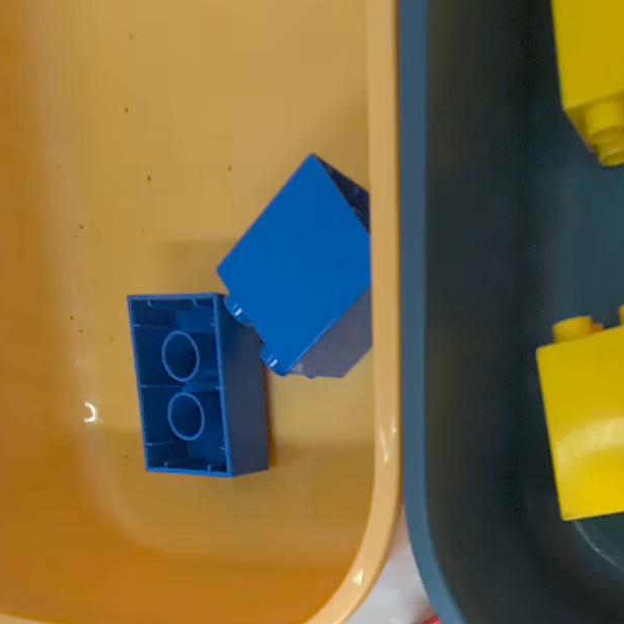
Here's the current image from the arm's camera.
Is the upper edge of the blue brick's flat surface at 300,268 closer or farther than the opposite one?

Farther

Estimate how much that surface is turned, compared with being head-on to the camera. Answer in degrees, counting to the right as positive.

-31

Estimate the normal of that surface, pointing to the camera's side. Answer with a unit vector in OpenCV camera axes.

[-0.51, -0.09, -0.86]

